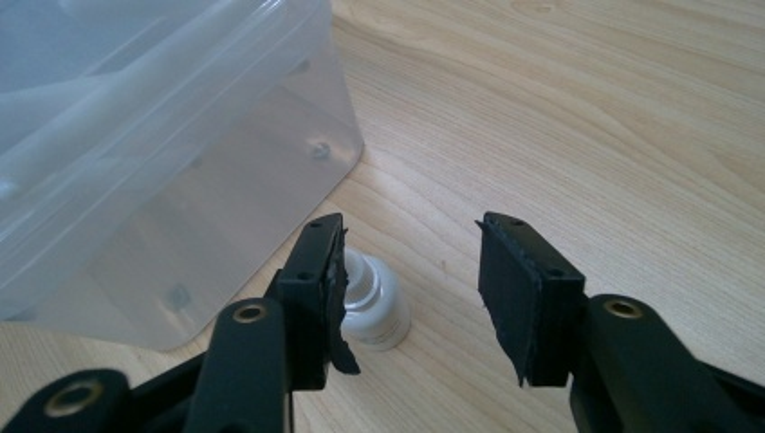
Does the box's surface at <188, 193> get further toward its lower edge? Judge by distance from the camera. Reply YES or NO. YES
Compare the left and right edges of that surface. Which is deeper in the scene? right
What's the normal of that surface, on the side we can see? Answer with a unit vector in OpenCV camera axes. (0.76, 0.52, -0.38)
